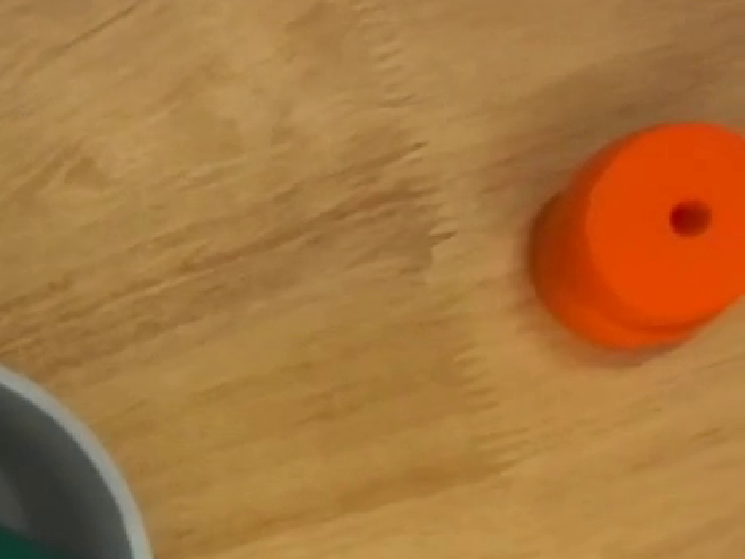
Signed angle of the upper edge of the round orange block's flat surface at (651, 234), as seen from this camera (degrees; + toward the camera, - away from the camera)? -11
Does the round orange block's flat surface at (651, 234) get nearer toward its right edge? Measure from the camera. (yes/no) no
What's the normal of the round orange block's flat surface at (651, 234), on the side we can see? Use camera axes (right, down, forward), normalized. [0.40, -0.15, -0.90]
